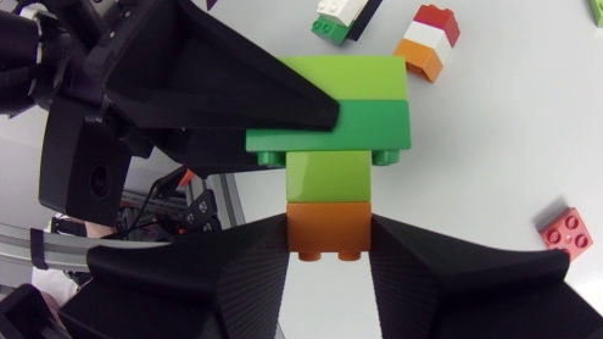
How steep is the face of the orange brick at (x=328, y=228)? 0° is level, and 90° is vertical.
34 degrees
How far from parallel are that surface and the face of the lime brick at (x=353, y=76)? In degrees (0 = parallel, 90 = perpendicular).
7 degrees
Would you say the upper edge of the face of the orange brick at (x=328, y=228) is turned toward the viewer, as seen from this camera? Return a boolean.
true
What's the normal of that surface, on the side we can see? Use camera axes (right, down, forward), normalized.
x=-0.16, y=0.08, z=-0.98
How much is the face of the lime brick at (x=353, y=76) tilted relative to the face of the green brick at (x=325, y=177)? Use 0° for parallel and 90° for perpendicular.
2 degrees
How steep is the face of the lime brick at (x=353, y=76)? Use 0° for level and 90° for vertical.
35 degrees
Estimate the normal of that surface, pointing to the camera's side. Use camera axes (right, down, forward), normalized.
x=-0.12, y=-0.04, z=-0.99
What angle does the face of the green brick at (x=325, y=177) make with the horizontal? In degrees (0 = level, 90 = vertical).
34 degrees
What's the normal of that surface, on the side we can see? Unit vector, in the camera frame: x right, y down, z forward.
x=-0.14, y=-0.01, z=-0.99
